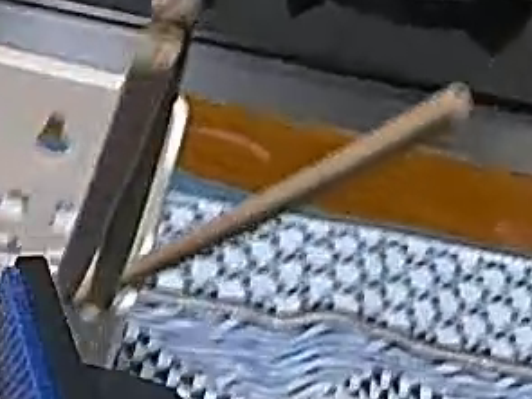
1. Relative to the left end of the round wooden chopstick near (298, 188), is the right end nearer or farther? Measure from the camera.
Nearer.
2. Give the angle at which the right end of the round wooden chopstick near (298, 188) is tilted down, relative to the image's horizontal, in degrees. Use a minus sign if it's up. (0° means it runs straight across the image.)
-28
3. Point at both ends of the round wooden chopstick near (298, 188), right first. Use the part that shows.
(469, 92) and (121, 277)
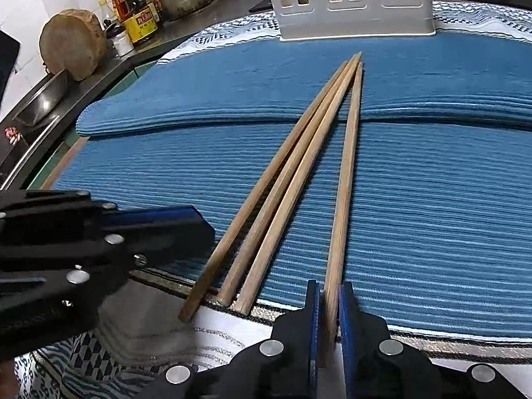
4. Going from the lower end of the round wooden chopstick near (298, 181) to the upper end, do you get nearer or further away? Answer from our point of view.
Further away.
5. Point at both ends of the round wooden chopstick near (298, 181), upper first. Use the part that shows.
(360, 53) and (241, 312)
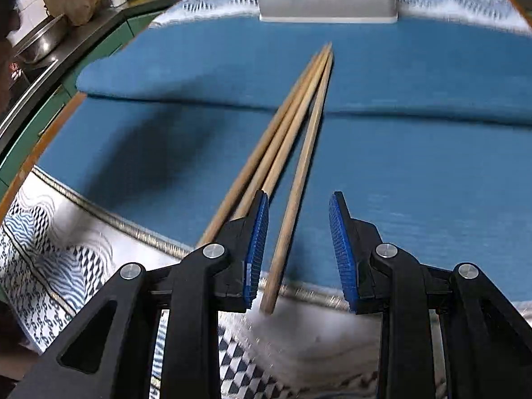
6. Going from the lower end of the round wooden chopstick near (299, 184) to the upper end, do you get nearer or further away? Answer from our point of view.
Further away.
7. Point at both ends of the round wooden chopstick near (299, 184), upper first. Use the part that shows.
(330, 53) and (264, 313)
